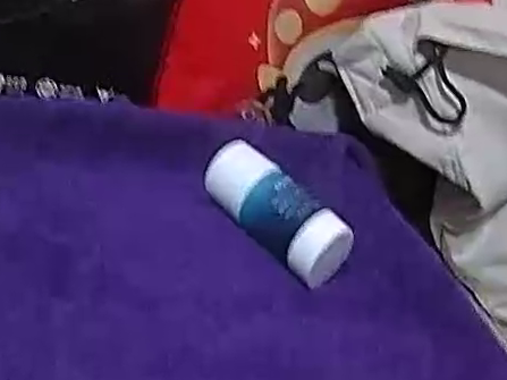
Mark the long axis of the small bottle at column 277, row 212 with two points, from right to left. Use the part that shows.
column 340, row 269 and column 212, row 158
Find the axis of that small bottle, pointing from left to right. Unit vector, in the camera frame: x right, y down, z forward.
[0.71, 0.57, -0.42]
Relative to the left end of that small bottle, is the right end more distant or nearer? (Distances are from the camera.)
nearer
